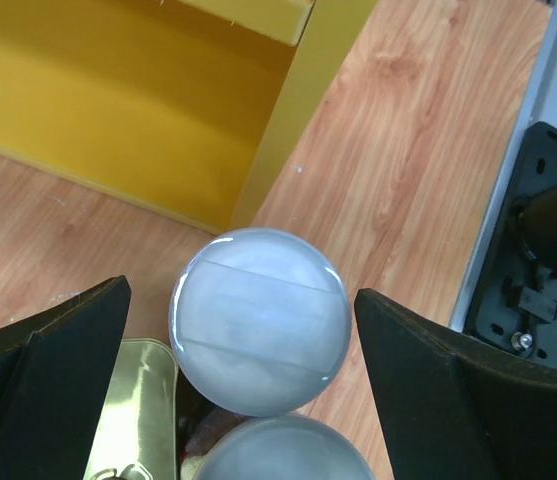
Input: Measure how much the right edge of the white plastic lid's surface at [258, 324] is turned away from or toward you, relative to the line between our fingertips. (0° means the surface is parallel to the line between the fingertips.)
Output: Away by 8 degrees
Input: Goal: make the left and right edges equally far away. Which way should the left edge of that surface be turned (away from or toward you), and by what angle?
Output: Turn it away from me by 10 degrees
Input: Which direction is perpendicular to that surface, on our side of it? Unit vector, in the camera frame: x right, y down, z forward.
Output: (0.22, -0.24, -0.94)
